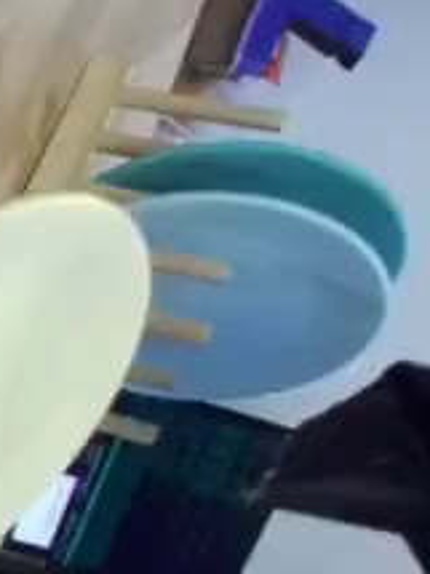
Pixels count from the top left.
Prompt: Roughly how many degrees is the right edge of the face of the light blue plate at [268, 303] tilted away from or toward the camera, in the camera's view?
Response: toward by 8°

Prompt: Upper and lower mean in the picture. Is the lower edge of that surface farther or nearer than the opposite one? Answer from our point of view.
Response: farther

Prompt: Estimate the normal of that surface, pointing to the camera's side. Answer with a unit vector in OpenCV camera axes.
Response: x=-0.12, y=0.73, z=-0.67

